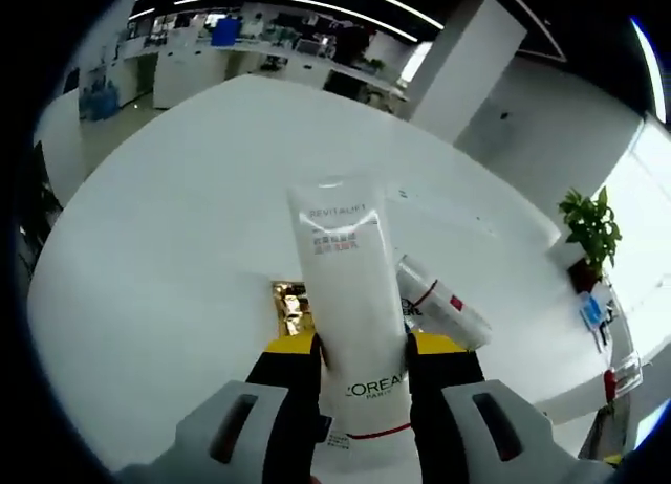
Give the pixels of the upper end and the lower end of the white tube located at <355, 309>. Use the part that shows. <332, 179> and <381, 436>
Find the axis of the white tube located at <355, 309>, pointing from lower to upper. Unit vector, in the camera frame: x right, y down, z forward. (-0.17, -0.98, 0.03)
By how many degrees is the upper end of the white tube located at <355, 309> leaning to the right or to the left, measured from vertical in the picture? 11 deg to the left
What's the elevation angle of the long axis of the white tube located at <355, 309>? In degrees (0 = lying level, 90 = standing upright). 32 deg
